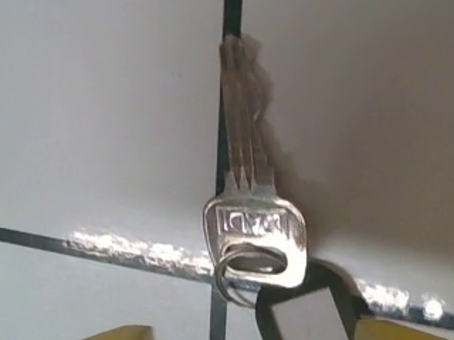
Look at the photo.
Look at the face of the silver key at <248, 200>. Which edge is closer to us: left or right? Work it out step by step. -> Normal (right, down, forward): x=-0.32, y=0.27, z=-0.91
Result: the right edge
